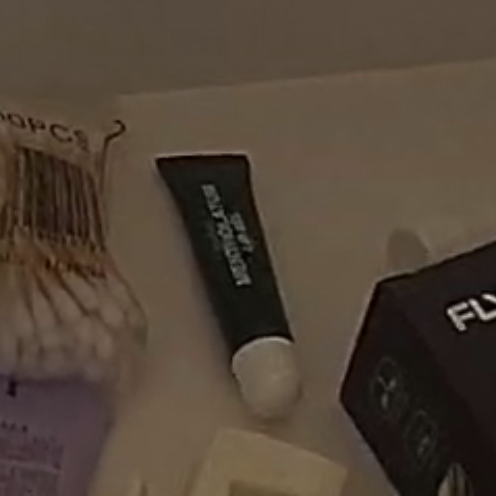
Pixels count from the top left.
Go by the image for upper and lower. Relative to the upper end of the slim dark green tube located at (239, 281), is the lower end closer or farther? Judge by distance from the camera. Closer
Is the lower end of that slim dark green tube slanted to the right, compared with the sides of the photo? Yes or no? Yes
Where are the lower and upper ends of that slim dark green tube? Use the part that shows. (280, 416) and (197, 146)
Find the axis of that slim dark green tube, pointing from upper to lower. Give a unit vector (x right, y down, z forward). (0.23, 0.71, -0.67)
